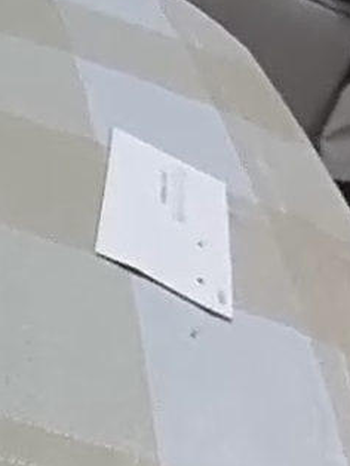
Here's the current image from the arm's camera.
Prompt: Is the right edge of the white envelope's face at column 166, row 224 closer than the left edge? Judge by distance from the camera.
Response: no

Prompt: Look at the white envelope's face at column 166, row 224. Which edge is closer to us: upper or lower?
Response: lower

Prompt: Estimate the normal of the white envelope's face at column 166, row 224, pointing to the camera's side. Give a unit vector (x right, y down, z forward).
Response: (0.44, -0.78, -0.45)

